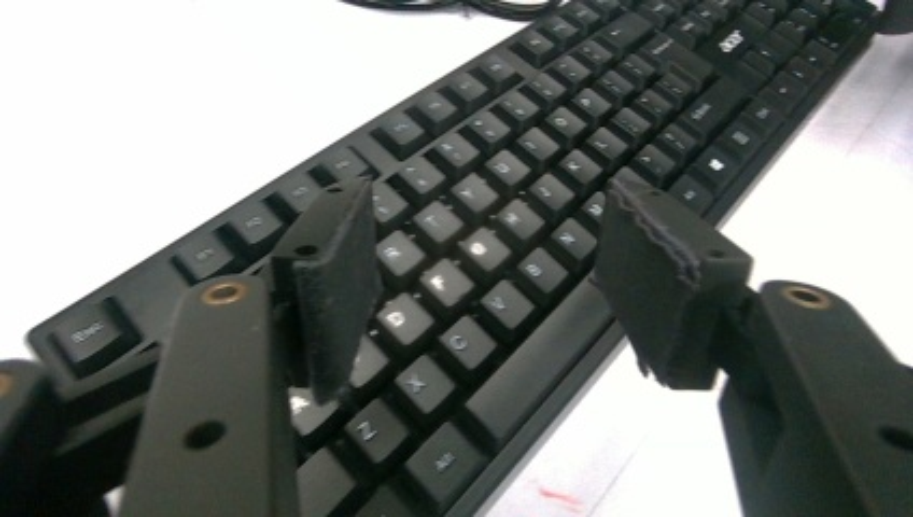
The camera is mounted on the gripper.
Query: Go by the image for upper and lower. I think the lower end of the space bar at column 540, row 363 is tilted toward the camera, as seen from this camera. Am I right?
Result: Yes.
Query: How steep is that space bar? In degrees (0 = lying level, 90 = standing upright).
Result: 1 deg.
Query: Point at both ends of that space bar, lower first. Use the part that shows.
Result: column 475, row 432 and column 604, row 295
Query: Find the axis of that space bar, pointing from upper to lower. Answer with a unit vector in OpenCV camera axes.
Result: [-0.71, 0.58, -0.40]
